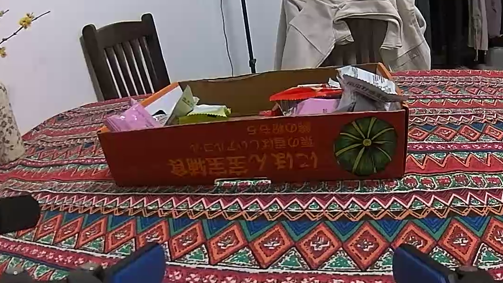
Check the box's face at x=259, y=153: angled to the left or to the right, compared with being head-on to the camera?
to the left
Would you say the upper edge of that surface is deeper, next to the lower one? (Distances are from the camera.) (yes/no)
no
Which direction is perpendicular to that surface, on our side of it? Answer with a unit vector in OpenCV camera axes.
[-0.22, 0.45, -0.87]
